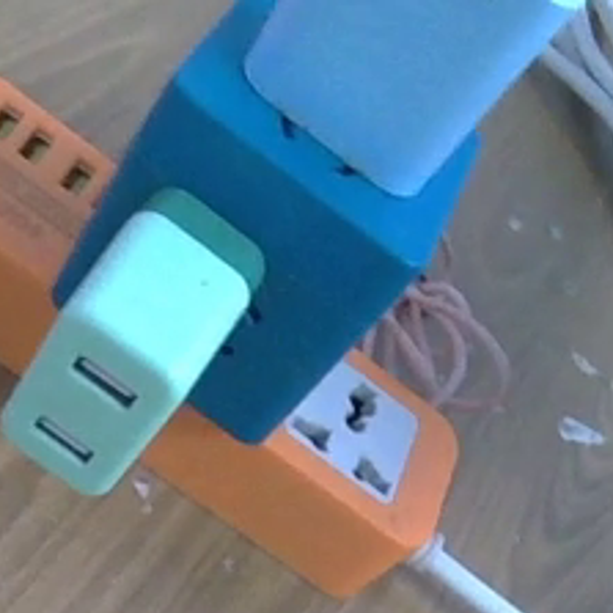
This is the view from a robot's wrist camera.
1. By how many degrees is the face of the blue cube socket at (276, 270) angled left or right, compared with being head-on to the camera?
left by 18°
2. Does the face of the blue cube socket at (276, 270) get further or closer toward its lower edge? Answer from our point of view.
further
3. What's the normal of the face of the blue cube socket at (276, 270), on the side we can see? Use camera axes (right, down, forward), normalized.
(-0.26, 0.51, -0.82)
